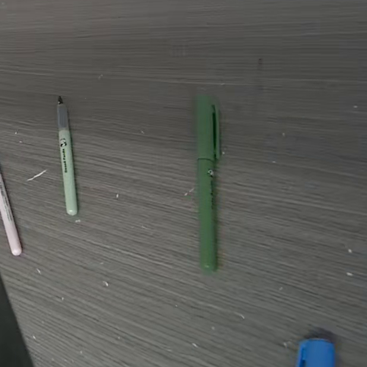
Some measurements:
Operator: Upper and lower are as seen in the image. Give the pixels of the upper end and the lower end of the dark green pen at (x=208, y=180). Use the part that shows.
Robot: (x=207, y=96) and (x=208, y=270)
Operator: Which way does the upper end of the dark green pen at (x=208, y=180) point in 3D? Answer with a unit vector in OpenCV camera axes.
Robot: x=0.09, y=-0.95, z=0.30
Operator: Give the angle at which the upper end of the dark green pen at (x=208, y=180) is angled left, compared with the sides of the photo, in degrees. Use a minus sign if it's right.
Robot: 0
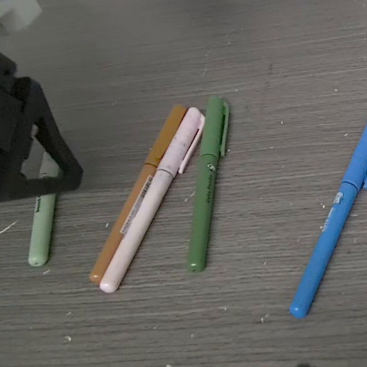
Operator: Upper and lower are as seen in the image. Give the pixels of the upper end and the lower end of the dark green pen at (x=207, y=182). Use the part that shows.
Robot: (x=219, y=97) and (x=194, y=271)
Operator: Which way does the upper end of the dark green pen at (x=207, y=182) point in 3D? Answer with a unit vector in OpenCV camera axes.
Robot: x=0.13, y=-0.81, z=0.57
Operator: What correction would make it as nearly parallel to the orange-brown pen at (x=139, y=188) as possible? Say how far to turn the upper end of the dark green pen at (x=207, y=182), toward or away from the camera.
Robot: Turn it toward the camera by 8 degrees.
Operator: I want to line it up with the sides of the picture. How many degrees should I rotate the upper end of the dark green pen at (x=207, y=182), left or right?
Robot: Turn it left by 8 degrees.
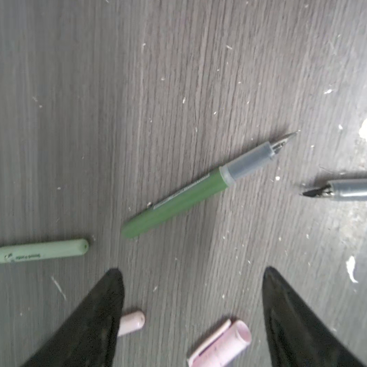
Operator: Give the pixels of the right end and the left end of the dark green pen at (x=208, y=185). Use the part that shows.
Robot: (x=296, y=135) and (x=121, y=233)
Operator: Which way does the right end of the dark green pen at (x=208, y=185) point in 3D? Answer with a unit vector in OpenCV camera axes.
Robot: x=0.81, y=-0.44, z=-0.39
